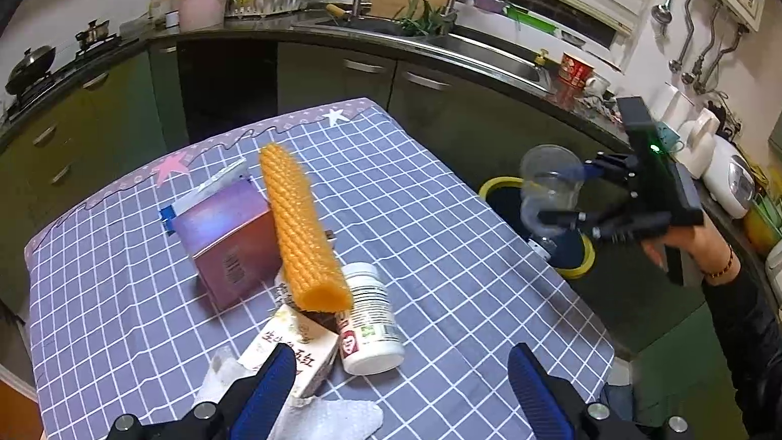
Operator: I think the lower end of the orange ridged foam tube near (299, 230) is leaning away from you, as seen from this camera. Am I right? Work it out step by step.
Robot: Ends: lower (326, 318); upper (277, 142)
Axis, upper to lower (right, down, forward): x=0.37, y=0.79, z=-0.49
Result: no
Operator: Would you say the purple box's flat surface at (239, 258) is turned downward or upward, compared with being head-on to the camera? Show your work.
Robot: Normal (right, down, forward): x=0.74, y=0.53, z=-0.41
Result: down
